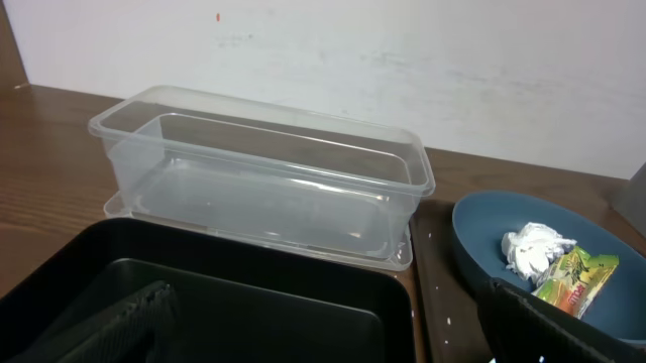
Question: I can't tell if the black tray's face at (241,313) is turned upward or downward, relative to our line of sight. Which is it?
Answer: up

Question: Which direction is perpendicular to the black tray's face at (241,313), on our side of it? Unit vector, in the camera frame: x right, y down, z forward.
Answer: x=0.14, y=-0.84, z=-0.53

